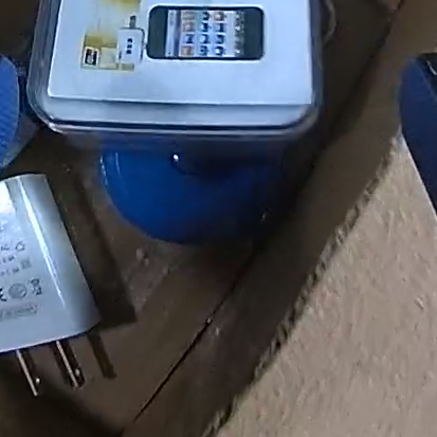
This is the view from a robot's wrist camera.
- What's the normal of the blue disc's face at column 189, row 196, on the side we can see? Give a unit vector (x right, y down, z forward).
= [-0.05, 0.11, -0.99]
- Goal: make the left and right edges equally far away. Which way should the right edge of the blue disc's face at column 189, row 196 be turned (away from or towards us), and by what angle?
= turn it away from us by 6 deg
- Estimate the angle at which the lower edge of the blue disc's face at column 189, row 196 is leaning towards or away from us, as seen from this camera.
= away from us by 4 deg
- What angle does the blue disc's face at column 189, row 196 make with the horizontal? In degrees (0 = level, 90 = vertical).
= 4 deg
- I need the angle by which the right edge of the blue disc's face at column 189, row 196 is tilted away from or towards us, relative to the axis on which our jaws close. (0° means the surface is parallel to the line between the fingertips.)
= towards us by 4 deg
